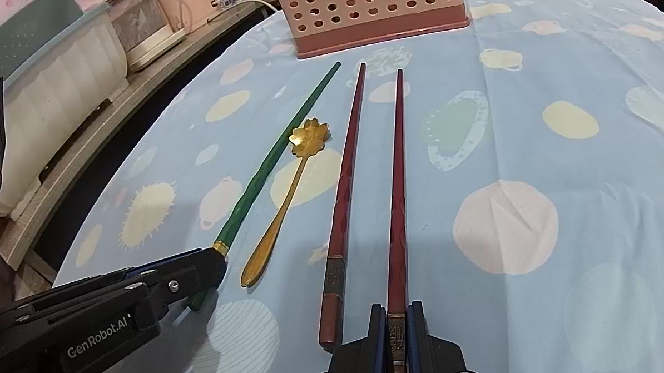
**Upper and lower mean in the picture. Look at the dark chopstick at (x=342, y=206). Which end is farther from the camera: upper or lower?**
Upper

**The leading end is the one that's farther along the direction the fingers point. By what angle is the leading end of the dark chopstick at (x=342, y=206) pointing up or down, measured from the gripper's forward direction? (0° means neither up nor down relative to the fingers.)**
Up by 36 degrees

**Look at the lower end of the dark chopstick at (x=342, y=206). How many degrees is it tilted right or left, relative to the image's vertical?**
Left by 7 degrees

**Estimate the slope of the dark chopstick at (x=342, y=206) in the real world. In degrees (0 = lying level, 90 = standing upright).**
1 degree

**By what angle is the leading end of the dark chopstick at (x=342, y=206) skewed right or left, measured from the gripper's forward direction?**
Left by 1 degree

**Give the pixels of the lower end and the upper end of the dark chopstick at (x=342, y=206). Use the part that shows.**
(x=329, y=351) and (x=363, y=62)

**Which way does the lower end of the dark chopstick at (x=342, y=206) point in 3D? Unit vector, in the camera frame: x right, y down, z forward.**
[-0.11, 0.69, -0.72]

